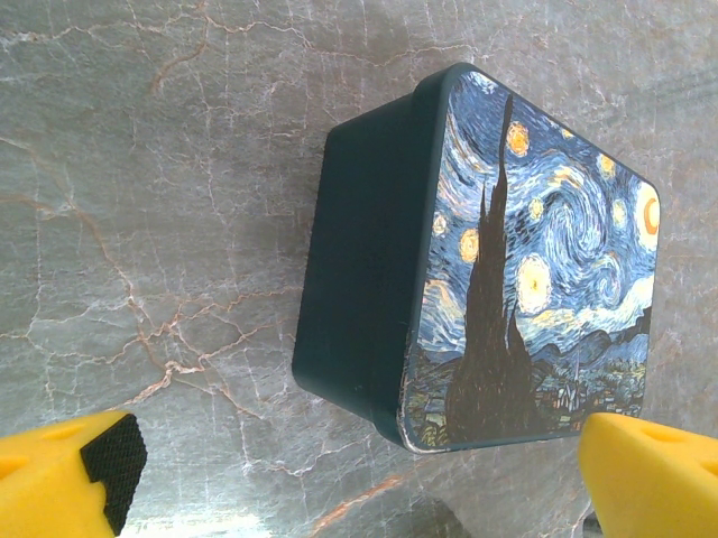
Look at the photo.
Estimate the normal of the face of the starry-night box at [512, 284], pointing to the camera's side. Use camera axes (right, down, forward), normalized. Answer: (0.59, 0.02, -0.81)
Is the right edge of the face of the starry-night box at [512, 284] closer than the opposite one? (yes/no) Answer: No.
